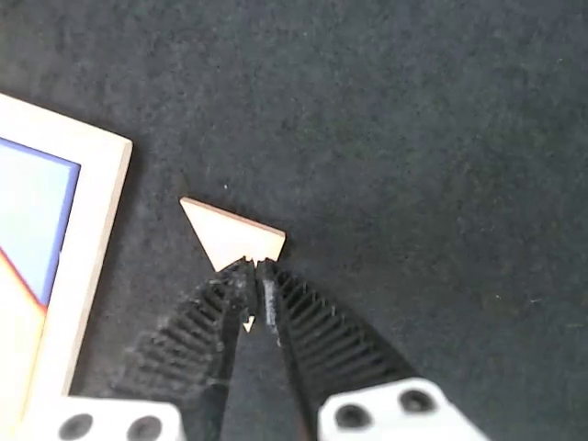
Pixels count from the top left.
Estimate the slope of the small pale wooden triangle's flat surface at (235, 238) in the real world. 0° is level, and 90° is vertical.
5°
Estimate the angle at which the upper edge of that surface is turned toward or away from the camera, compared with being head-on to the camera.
toward by 21°
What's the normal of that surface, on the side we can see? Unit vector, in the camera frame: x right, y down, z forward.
x=0.00, y=0.31, z=-0.95
